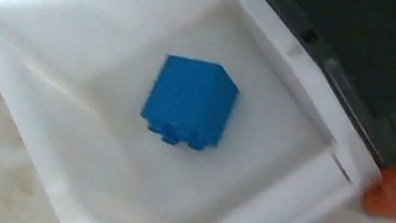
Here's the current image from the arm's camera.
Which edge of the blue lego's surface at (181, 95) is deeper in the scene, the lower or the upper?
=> Upper.
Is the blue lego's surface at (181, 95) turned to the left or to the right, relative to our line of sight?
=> Left.
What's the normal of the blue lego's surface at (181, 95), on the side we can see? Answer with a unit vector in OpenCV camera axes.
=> x=-0.36, y=-0.41, z=-0.84
